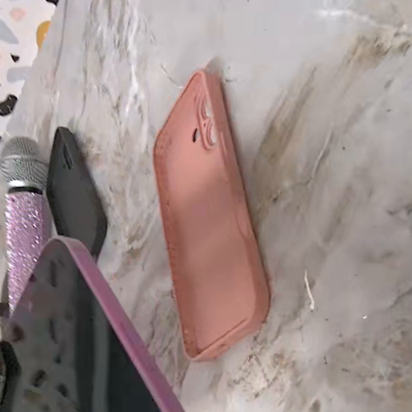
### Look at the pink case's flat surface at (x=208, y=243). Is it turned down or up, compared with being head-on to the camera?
up

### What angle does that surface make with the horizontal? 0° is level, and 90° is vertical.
2 deg

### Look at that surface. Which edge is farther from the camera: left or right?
the left edge

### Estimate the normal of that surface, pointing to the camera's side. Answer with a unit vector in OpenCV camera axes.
[-0.85, -0.14, -0.50]

